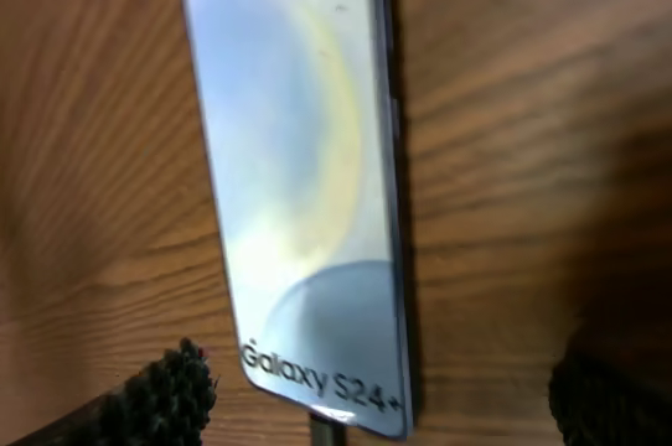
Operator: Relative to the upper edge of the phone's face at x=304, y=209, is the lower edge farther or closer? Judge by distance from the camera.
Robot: farther
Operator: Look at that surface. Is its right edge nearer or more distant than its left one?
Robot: nearer
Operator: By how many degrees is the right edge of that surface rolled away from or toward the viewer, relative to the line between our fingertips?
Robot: toward by 31 degrees
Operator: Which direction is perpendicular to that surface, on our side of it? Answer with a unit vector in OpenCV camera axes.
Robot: x=-0.63, y=0.21, z=-0.75
